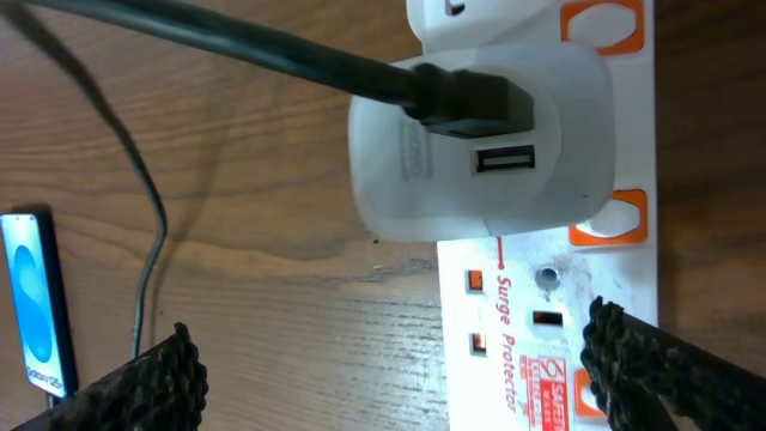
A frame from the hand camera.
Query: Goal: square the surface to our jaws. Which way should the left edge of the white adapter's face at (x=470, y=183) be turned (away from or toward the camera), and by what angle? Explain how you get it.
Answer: Normal (right, down, forward): (-0.45, 0.15, -0.88)
Line between the fingertips: (1.00, 0.01, 0.00)
Result: turn it toward the camera by 27°
